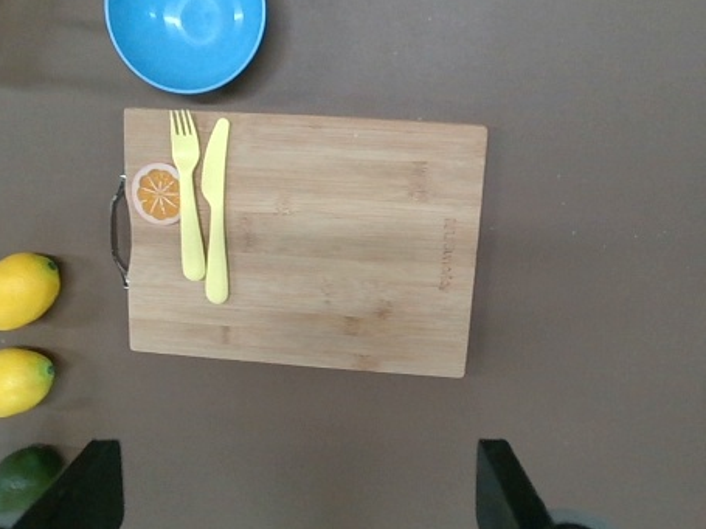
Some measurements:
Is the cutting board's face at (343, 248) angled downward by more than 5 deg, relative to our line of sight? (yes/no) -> yes
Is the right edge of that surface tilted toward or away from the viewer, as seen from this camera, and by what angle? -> 5 deg toward the viewer
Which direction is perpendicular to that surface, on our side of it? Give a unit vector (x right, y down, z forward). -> x=-0.06, y=0.26, z=-0.96
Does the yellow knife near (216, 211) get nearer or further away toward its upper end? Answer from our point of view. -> nearer
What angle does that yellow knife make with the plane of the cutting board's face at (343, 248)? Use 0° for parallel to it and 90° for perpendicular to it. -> 1 deg
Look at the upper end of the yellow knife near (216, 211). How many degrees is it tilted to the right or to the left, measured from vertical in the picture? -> 1 deg to the left
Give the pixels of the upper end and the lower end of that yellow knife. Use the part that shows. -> (214, 118) and (218, 303)
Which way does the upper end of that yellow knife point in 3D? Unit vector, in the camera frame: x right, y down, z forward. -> x=0.02, y=-0.97, z=-0.25
